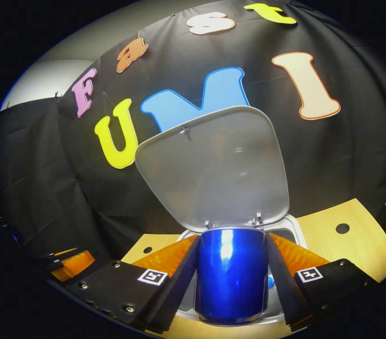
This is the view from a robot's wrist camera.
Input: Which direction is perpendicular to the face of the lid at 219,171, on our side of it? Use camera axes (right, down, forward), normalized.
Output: (-0.29, 0.41, -0.86)
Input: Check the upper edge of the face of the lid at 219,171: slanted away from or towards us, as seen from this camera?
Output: towards
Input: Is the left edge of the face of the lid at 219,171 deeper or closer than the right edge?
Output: deeper
